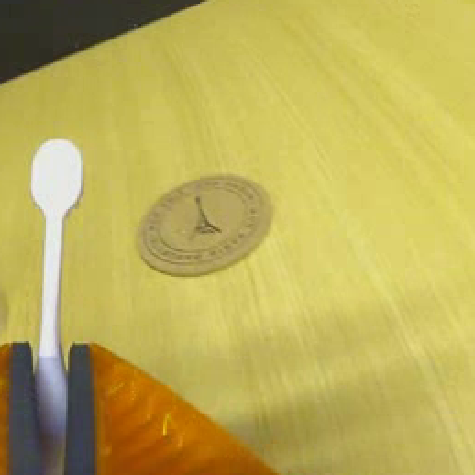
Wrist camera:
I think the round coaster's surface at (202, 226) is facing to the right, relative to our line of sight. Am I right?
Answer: no
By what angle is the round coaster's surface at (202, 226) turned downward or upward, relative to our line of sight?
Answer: 41° up
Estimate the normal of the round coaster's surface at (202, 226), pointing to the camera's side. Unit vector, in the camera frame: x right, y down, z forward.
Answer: (-0.28, -0.61, -0.74)
